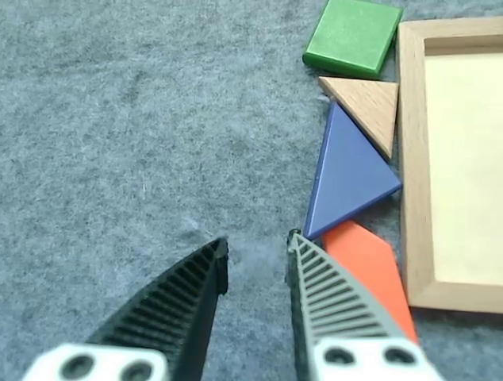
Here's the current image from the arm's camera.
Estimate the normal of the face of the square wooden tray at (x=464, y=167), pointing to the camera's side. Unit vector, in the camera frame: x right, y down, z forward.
[-0.17, -0.24, -0.96]

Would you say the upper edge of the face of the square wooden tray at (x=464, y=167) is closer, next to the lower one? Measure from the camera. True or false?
False

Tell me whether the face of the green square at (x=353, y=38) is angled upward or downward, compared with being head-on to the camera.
Upward

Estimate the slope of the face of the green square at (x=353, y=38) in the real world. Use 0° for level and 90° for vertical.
0 degrees

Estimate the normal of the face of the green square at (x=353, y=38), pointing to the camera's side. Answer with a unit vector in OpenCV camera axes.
[-0.19, -0.25, -0.95]

